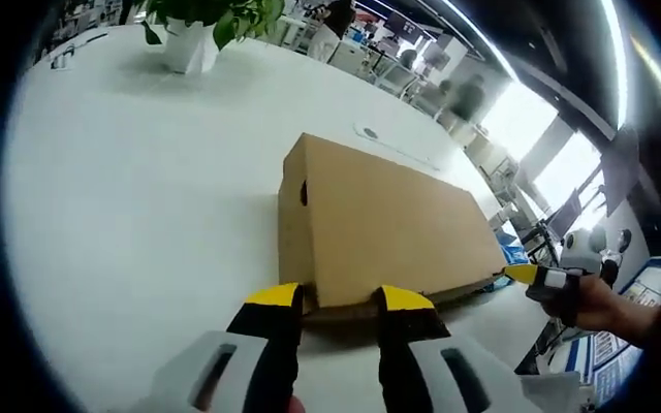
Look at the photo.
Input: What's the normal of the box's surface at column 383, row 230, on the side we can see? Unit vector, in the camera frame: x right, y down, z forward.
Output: [0.42, -0.53, -0.74]
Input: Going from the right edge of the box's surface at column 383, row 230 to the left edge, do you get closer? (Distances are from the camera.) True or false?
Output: true
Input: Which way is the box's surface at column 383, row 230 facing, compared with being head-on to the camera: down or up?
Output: up
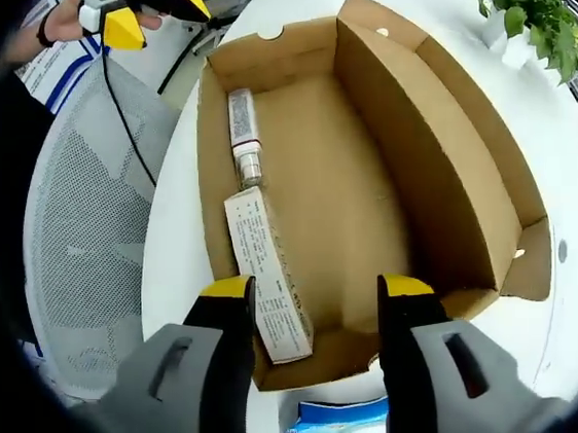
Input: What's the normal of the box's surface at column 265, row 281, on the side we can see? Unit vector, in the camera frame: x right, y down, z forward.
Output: [-0.13, -0.23, -0.96]
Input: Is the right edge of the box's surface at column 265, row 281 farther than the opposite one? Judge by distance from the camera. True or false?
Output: false
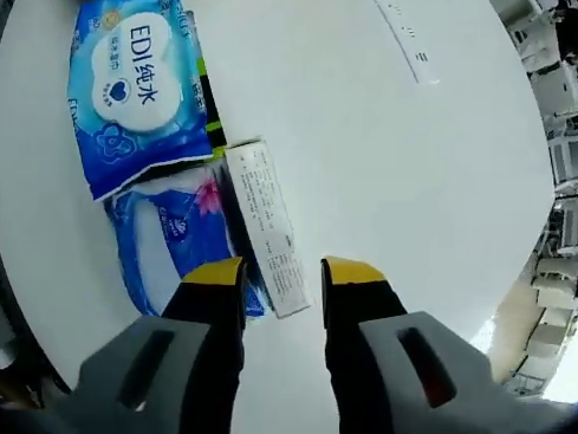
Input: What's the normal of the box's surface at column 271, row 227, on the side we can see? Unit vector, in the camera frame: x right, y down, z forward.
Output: [0.25, 0.07, -0.97]
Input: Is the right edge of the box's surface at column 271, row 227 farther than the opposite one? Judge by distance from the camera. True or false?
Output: true
